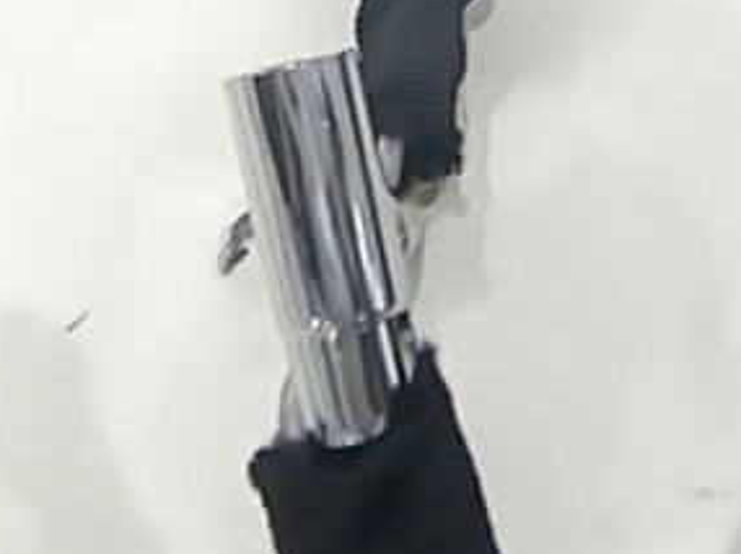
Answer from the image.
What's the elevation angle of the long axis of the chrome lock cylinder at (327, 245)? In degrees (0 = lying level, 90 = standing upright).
29°
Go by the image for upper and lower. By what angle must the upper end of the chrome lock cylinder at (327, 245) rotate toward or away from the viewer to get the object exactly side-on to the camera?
Turn it 6° away from the viewer
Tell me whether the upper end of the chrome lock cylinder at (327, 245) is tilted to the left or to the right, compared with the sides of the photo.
Left
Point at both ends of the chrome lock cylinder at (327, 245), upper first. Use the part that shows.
(280, 62) and (379, 439)
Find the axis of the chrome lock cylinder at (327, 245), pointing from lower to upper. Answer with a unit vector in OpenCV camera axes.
(-0.27, -0.96, -0.13)
